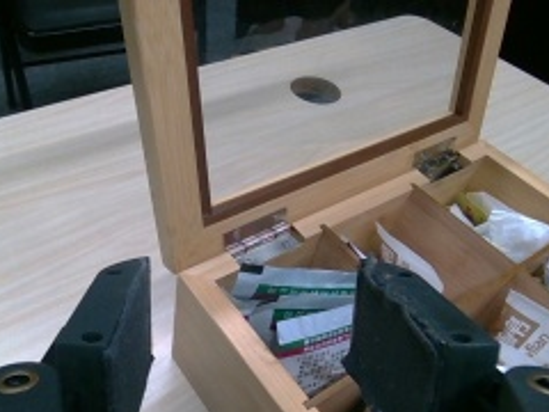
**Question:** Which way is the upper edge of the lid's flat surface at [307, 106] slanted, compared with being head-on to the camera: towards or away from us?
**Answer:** towards us

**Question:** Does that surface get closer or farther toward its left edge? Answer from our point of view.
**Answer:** closer

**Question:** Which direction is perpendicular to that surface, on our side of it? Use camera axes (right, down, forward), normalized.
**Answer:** x=0.63, y=0.25, z=-0.74

